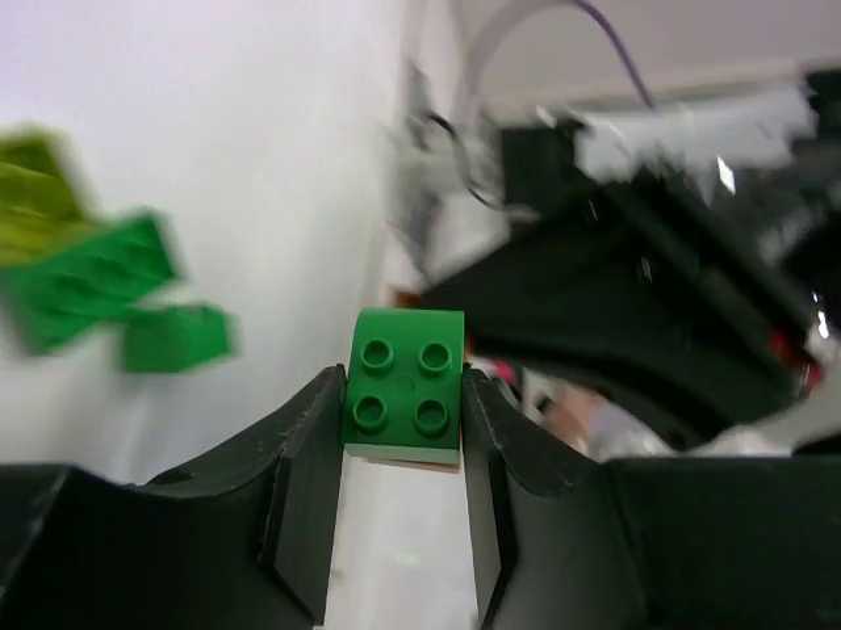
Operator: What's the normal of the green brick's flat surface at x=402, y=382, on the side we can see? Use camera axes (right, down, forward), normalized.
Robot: x=-0.01, y=-0.39, z=-0.92
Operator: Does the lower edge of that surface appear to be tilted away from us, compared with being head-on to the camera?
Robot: No
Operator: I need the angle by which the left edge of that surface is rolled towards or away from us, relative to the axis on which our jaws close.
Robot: 0°
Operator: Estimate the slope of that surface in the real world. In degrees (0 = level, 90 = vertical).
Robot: 73°
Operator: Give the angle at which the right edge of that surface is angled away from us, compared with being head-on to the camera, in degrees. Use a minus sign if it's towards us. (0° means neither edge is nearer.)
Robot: -2
